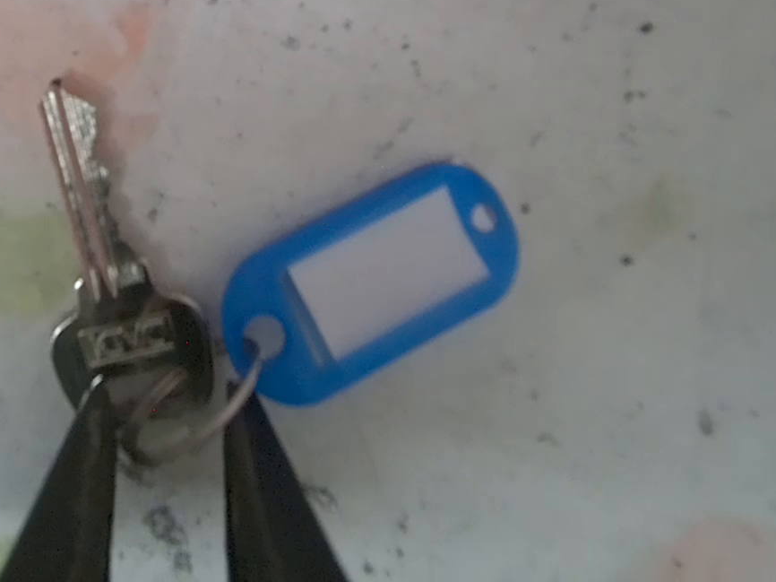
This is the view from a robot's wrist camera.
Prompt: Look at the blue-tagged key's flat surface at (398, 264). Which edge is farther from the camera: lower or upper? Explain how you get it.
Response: Normal (right, down, forward): (0.39, 0.45, -0.80)
Result: lower

